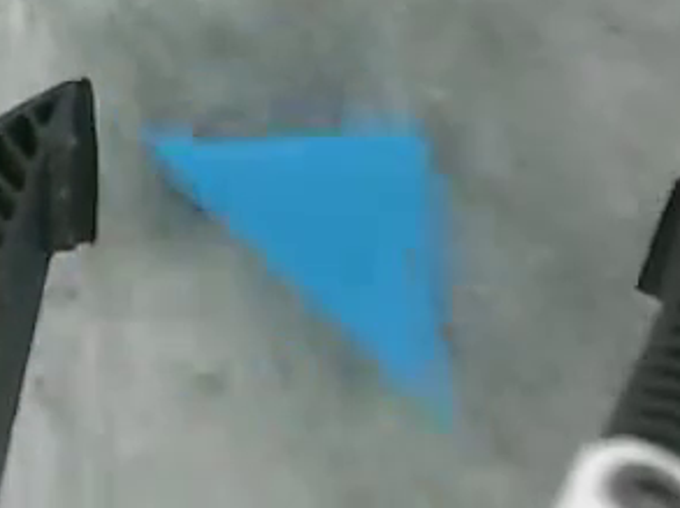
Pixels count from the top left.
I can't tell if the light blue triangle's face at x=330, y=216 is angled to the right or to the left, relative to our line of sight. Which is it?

right

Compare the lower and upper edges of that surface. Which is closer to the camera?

upper

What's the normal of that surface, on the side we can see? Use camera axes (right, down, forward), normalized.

[0.17, 0.18, -0.97]

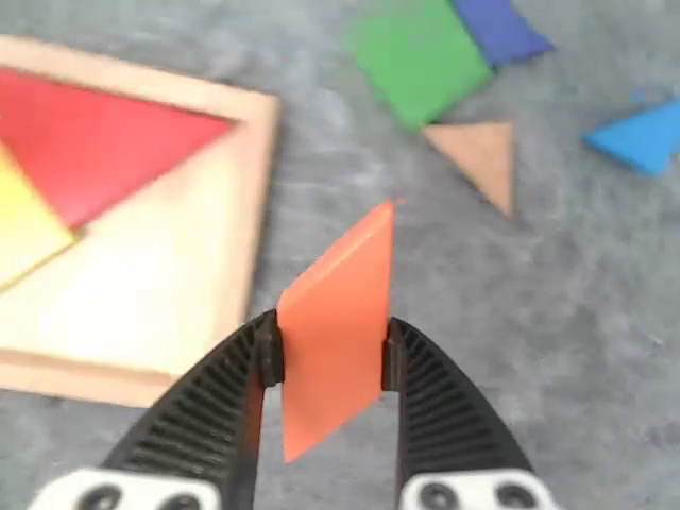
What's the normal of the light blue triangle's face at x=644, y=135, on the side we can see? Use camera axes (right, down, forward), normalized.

[0.07, 0.12, -0.99]

